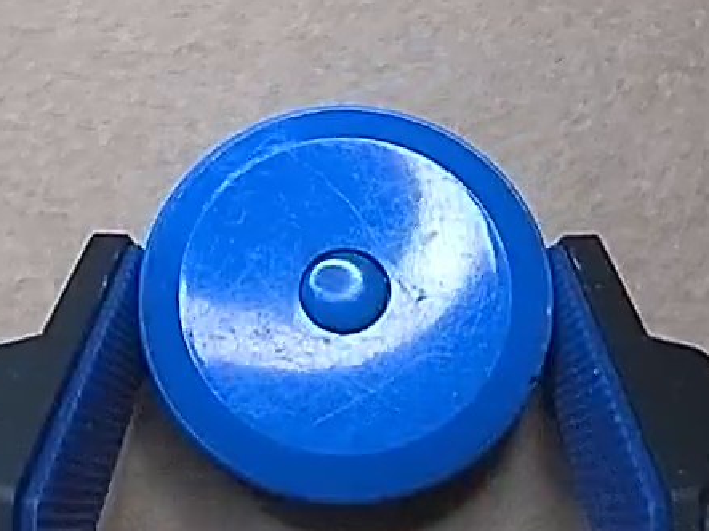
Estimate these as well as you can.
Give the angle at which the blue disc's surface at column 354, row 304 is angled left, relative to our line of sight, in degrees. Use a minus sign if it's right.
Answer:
0
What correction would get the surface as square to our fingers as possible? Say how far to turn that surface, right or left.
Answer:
turn it 1° right
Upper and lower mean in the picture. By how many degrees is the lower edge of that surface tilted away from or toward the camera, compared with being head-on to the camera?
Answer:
11° toward the camera
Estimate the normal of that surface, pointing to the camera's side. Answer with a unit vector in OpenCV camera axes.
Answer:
[0.00, -0.22, -0.98]
